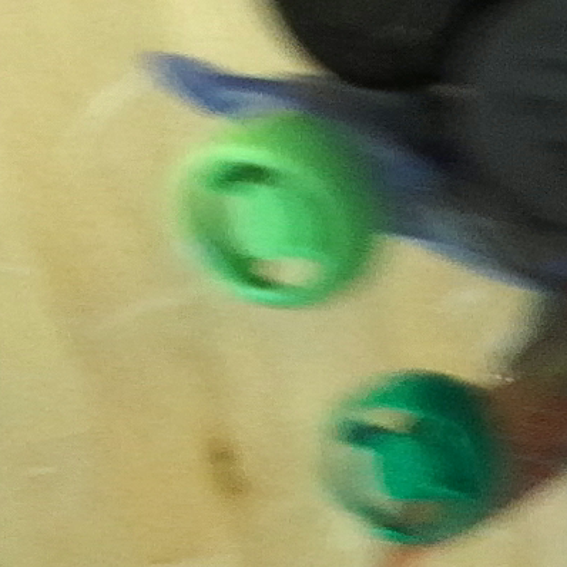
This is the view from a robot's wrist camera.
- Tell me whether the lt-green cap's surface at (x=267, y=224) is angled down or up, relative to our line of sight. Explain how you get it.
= Normal (right, down, forward): x=-0.41, y=0.27, z=-0.87
Result: Down
